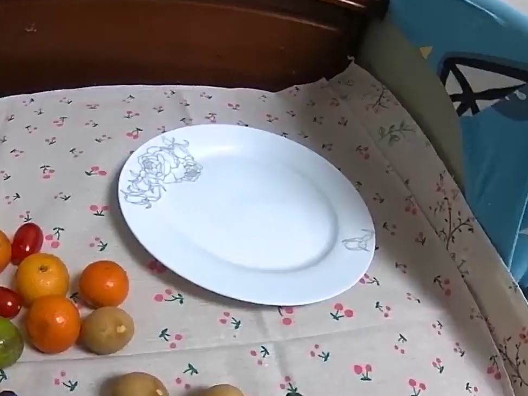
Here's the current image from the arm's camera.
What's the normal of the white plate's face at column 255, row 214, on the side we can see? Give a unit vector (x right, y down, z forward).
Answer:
x=0.25, y=-0.75, z=-0.62
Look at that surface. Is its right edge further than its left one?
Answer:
Yes
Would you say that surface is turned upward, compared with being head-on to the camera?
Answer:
Yes
